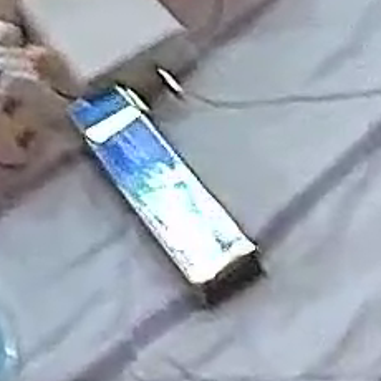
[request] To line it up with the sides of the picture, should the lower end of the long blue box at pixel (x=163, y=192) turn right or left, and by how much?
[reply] Turn it left by 37 degrees
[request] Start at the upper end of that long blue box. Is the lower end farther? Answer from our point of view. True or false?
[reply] False
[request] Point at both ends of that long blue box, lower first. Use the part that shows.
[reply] (x=238, y=290) and (x=89, y=92)
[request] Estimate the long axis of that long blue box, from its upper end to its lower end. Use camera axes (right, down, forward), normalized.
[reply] [0.51, 0.67, -0.53]
